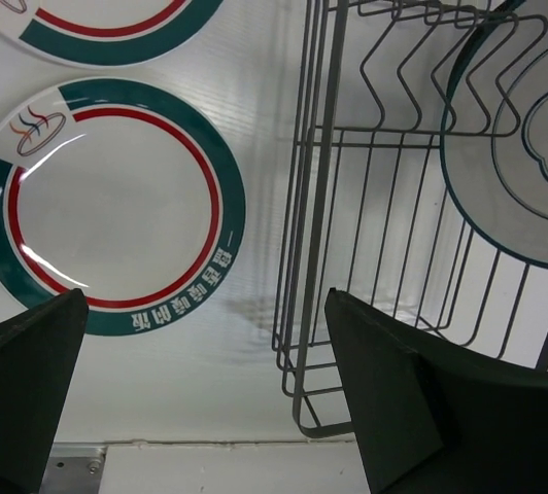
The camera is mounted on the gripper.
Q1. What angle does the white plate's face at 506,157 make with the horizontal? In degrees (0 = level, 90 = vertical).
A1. 58 degrees

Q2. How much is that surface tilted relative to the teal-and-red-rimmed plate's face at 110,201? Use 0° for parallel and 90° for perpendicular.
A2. 58 degrees

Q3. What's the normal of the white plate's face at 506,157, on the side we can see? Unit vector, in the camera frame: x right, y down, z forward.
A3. (-0.57, 0.13, -0.81)

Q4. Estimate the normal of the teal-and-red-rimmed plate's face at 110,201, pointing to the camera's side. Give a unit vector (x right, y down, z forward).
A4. (0.37, 0.34, -0.86)

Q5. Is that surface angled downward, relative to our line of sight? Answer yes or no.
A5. yes

